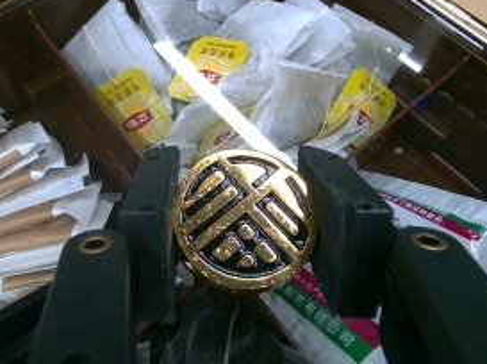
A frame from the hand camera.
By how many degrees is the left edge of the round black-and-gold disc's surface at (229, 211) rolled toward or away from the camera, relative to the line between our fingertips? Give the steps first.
Normal (right, down, forward): x=0.09, y=-0.43, z=-0.90
Line between the fingertips: x=0.99, y=0.00, z=0.10
Result: 0°

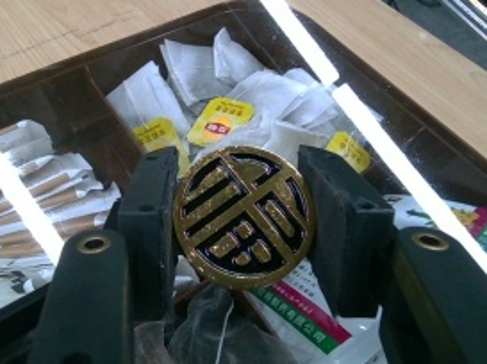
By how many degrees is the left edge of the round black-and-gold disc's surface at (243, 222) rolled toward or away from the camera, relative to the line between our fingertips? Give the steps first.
Normal (right, down, forward): x=0.07, y=-0.32, z=-0.94
Line between the fingertips: x=0.99, y=0.00, z=0.11
Result: away by 2°

